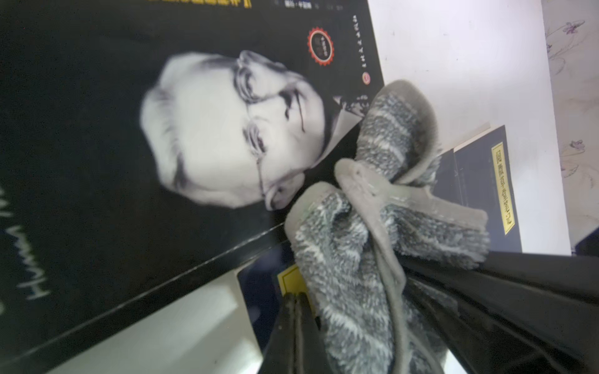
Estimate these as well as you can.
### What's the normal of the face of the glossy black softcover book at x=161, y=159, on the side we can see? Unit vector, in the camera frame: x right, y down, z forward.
[0.51, 0.00, -0.86]

